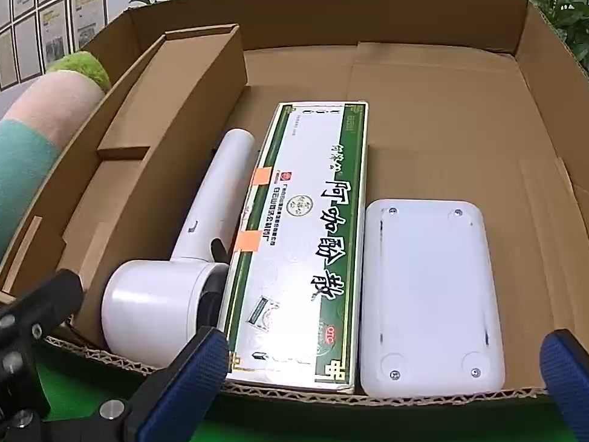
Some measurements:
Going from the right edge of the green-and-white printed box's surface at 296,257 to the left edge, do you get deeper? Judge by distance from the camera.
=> Yes
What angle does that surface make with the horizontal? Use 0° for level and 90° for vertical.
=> 22 degrees
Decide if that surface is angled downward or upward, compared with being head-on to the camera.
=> Upward
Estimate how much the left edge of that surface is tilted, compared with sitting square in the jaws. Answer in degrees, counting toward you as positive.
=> 1
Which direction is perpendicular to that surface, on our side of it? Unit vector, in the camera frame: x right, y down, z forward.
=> [-0.16, -0.58, -0.80]
